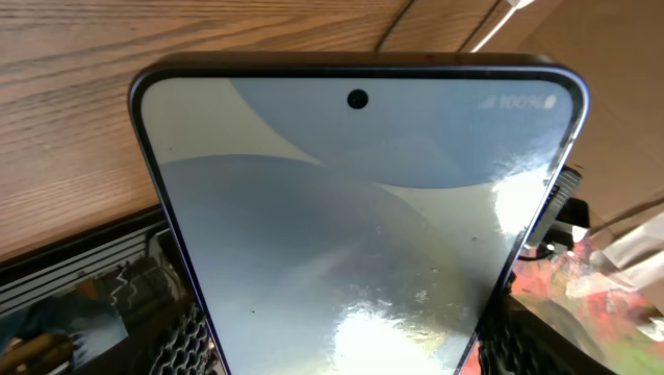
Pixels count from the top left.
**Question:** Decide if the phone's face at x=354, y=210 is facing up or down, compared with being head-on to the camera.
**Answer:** Down.

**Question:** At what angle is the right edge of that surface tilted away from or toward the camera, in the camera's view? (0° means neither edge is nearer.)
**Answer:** 4° away.

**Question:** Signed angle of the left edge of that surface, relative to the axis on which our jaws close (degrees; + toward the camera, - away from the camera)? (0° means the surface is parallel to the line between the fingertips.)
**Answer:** 0

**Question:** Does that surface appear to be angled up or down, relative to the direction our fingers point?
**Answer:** Down.

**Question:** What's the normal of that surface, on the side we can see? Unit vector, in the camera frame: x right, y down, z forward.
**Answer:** (0.00, 0.57, -0.82)

